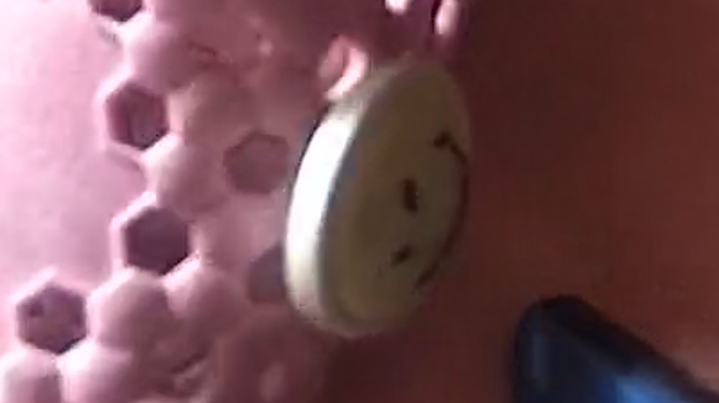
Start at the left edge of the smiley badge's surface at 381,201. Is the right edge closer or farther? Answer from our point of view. farther
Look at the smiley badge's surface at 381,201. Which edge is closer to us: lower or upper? upper
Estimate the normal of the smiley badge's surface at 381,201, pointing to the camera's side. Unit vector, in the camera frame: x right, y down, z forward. [0.79, 0.23, -0.57]
